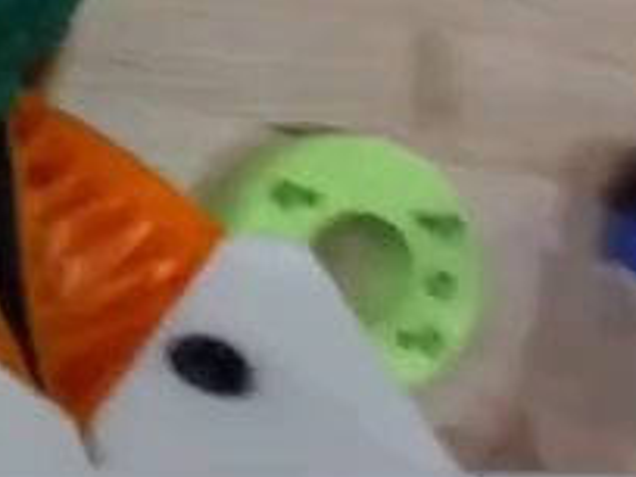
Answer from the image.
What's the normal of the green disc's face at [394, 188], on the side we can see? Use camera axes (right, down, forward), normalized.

x=0.53, y=0.06, z=-0.85

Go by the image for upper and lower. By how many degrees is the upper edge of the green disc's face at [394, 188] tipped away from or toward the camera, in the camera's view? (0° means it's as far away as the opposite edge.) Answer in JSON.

{"direction": "toward", "degrees": 2}

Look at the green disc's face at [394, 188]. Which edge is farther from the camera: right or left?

The right edge.

